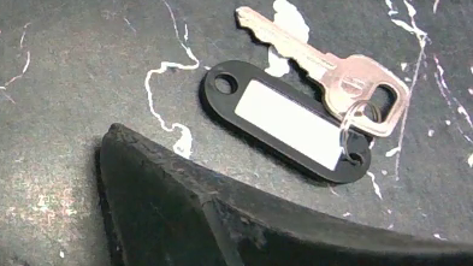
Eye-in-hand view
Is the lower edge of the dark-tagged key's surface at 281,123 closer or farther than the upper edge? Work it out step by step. Normal (right, down, forward): x=0.43, y=-0.33, z=-0.84
Result: closer
